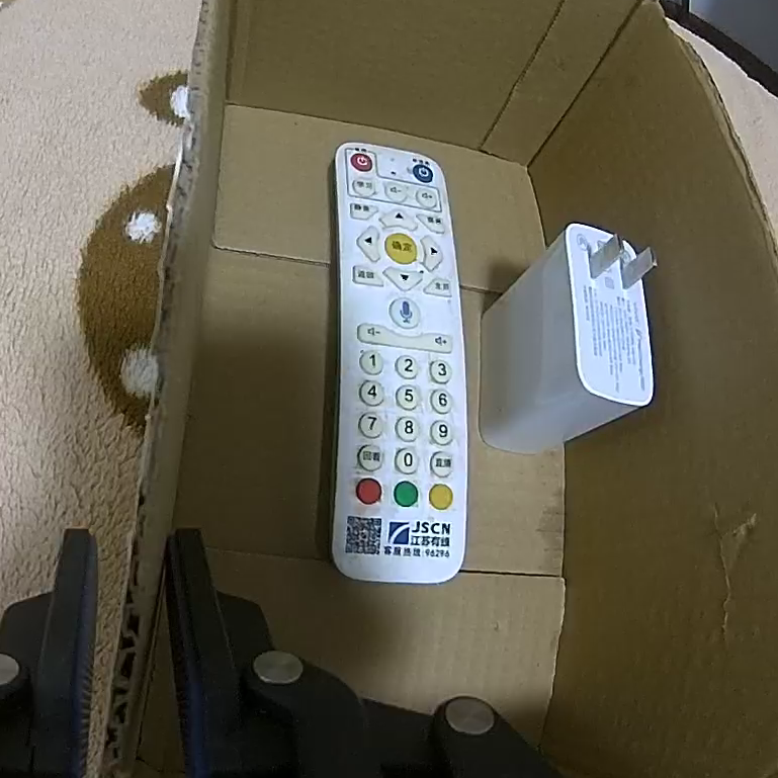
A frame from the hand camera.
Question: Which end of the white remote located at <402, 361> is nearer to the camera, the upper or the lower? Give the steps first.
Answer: Ends: upper <382, 139>; lower <399, 583>
Axis, lower to upper (right, down, forward): (-0.02, -0.95, 0.32)
Result: lower

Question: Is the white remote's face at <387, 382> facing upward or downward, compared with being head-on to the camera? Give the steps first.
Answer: Normal (right, down, forward): (0.32, -0.30, -0.90)
Result: up

